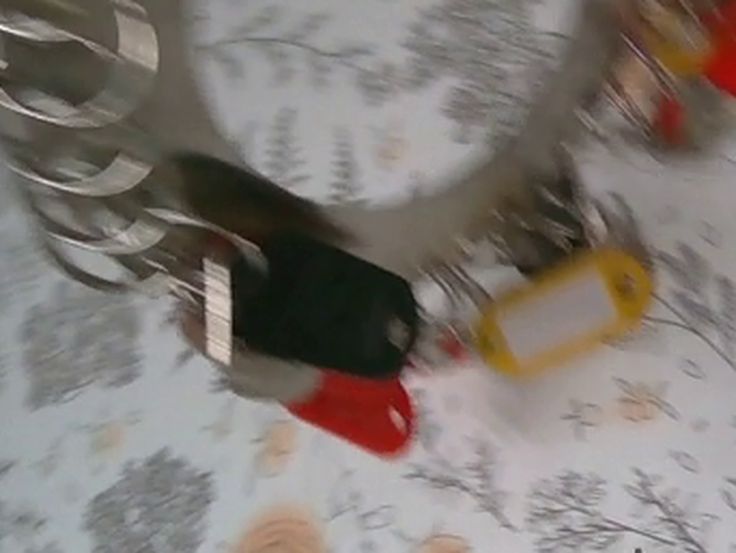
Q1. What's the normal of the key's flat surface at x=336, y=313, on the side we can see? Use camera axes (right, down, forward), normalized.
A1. x=0.60, y=0.11, z=-0.79

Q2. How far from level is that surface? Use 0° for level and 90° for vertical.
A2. 81°

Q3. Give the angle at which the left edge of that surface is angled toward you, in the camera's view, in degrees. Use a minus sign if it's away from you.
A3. 36

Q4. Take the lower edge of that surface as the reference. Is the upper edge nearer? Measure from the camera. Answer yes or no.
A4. Yes

